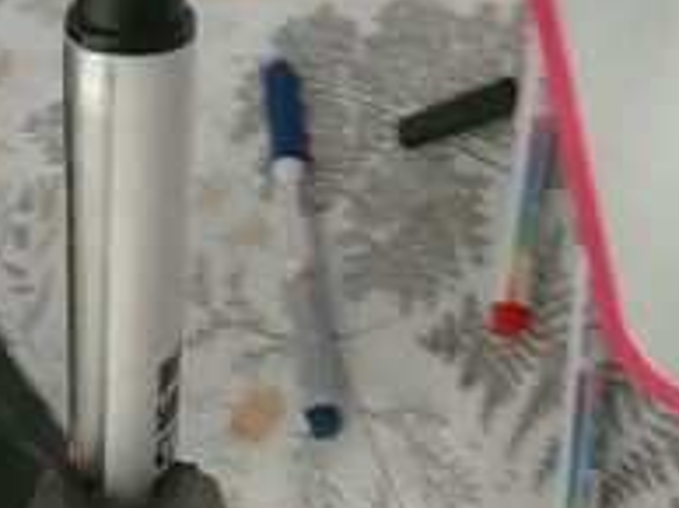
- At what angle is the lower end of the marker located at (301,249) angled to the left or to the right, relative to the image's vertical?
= Right by 8°
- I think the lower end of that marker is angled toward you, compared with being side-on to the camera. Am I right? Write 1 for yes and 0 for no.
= 1
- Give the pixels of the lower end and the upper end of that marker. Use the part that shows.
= (326,436) and (276,60)
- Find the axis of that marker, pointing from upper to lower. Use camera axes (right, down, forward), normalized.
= [0.12, 0.83, -0.54]
